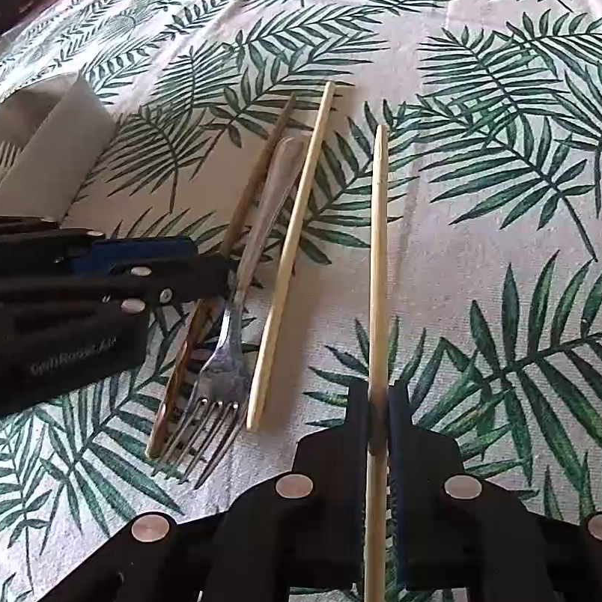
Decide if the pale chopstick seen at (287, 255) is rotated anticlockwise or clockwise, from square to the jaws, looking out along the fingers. Clockwise
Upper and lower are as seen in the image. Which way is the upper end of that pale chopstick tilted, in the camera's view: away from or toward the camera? Away
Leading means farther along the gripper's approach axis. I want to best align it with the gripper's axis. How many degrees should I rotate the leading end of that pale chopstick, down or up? Turn it down by 47 deg
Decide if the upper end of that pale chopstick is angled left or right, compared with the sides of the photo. Right
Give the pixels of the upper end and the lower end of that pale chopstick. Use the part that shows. (333, 82) and (252, 431)
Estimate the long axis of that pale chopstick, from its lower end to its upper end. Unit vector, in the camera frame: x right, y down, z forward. x=0.18, y=-0.89, z=0.41
